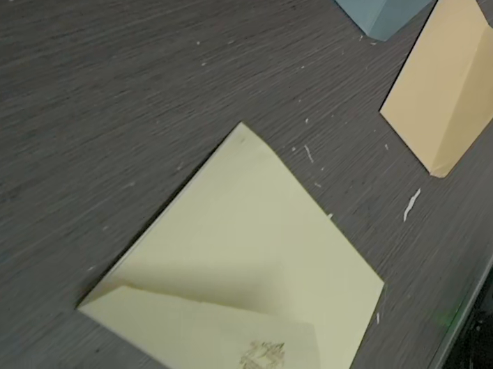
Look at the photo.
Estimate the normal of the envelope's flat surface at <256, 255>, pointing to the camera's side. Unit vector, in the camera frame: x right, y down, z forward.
[0.66, 0.06, -0.75]

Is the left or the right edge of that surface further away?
the right edge

